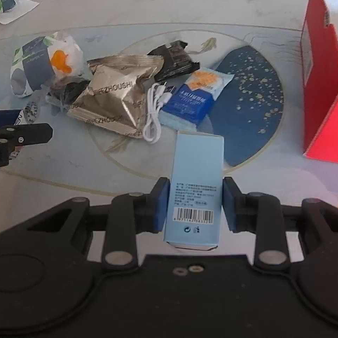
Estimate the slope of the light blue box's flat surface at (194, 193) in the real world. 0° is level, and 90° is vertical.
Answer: 5 degrees
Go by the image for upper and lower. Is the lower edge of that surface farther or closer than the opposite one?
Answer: closer
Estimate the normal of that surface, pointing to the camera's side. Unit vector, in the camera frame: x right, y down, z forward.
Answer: [-0.06, -0.41, -0.91]
